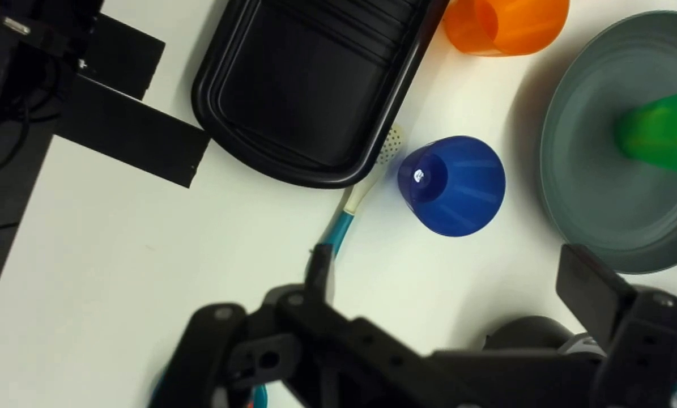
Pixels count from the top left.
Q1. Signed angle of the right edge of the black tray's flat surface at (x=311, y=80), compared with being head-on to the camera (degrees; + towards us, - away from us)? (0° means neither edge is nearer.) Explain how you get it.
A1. Normal (right, down, forward): x=0.17, y=0.15, z=-0.97
Result: -7

